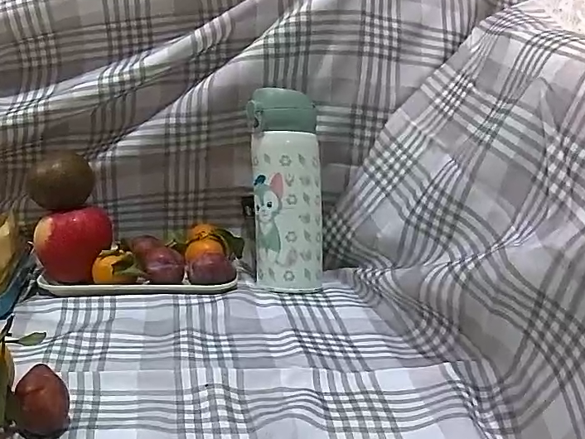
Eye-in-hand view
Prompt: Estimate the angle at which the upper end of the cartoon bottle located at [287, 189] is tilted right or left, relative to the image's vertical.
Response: left by 3°

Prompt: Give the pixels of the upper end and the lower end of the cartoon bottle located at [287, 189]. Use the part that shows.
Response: [279, 88] and [289, 292]

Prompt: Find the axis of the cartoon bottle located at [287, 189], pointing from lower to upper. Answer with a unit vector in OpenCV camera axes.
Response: (0.00, -1.00, -0.03)

